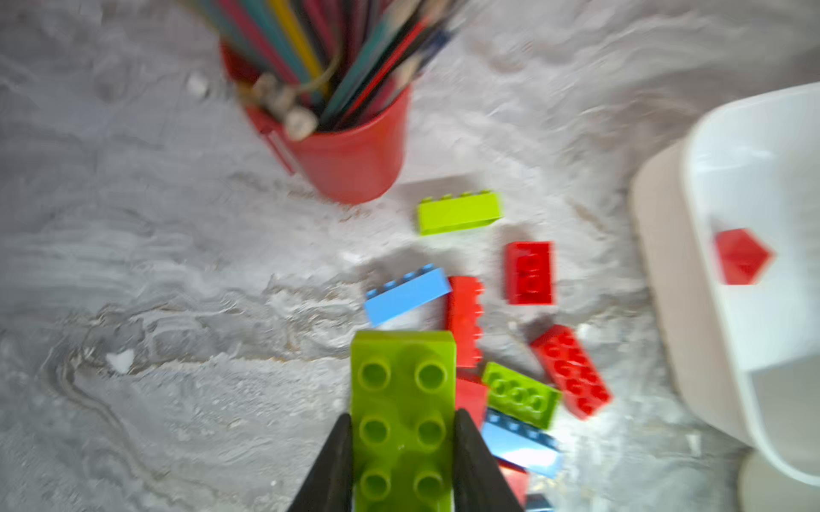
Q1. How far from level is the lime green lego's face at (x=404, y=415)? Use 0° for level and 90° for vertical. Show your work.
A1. Normal (right, down, forward): (0.04, -0.02, -1.00)
Up: (0.07, -0.10, -0.99)
Result: 5°

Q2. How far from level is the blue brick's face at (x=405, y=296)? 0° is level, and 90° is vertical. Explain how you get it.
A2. Normal (right, down, forward): (0.09, -0.09, -0.99)
Up: (0.07, -0.10, -0.99)
Result: 1°

